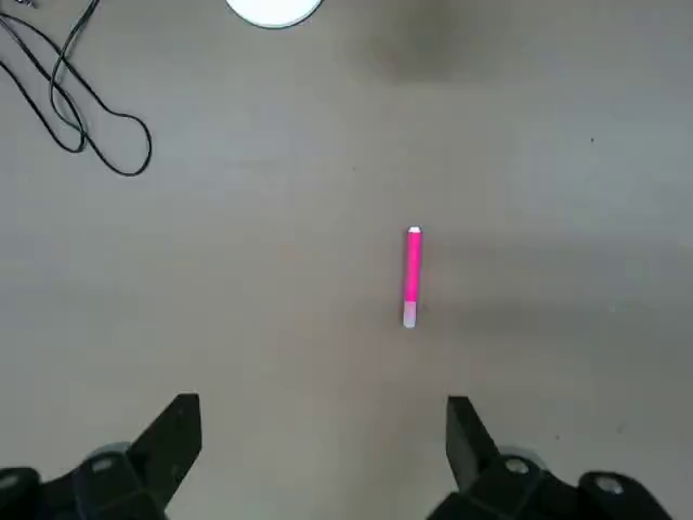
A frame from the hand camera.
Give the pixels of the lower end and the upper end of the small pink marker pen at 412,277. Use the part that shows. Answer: 408,327 and 415,226
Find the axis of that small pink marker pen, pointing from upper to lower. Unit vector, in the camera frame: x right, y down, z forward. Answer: [-0.04, 0.99, 0.17]
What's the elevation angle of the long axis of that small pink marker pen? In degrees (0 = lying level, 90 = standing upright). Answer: 1 degree
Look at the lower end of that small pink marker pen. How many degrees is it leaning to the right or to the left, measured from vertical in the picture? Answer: left by 4 degrees
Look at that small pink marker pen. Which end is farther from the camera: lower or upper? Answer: lower
